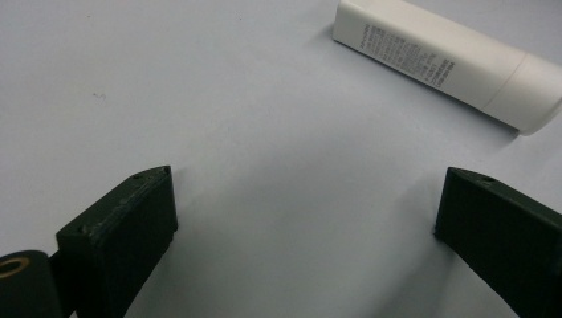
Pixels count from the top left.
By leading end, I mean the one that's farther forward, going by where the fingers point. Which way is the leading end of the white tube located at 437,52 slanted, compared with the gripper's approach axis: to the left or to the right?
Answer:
to the left
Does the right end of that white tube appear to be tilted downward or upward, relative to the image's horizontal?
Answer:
downward
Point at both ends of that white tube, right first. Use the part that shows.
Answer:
561,106 and 337,8
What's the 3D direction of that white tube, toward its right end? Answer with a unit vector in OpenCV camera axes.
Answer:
x=0.80, y=0.52, z=-0.28
